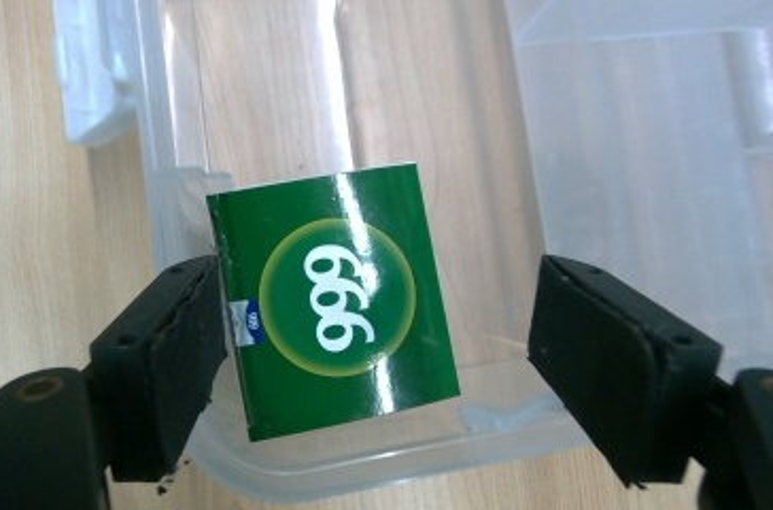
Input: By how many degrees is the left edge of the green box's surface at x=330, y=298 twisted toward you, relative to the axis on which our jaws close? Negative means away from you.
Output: 7
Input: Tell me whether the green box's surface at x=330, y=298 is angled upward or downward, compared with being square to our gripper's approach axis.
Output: up
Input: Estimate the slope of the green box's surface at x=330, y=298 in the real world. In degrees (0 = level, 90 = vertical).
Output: 1 degree
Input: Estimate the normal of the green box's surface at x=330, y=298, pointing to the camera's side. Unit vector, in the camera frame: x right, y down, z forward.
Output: [0.22, -0.06, -0.97]
